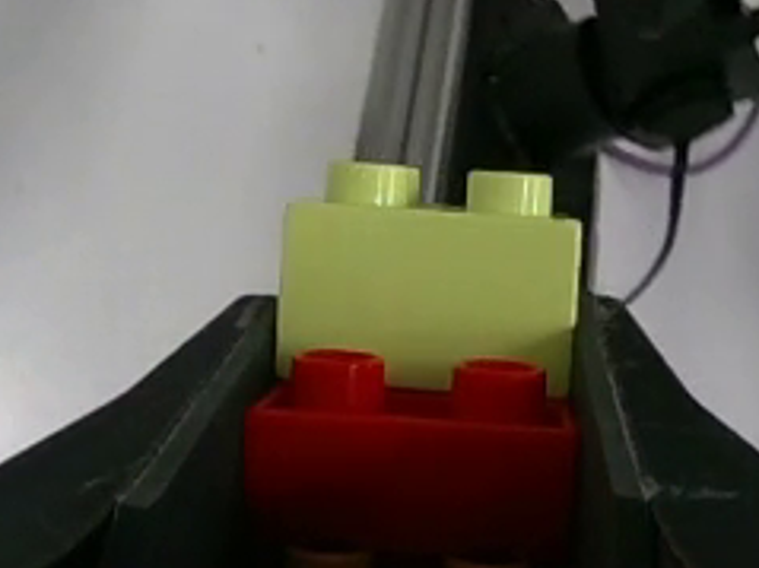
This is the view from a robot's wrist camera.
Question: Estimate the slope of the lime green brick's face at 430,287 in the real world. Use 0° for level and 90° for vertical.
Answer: 55 degrees

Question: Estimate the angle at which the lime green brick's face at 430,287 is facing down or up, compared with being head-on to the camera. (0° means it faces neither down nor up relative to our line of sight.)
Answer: 0 degrees

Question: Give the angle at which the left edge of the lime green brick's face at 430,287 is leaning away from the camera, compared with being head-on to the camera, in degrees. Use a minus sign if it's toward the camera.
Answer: 2

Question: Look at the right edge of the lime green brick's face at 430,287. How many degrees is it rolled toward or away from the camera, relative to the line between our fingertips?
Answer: Toward the camera by 1 degree

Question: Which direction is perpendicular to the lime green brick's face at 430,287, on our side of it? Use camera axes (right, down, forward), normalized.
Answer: [-0.07, 0.00, -1.00]

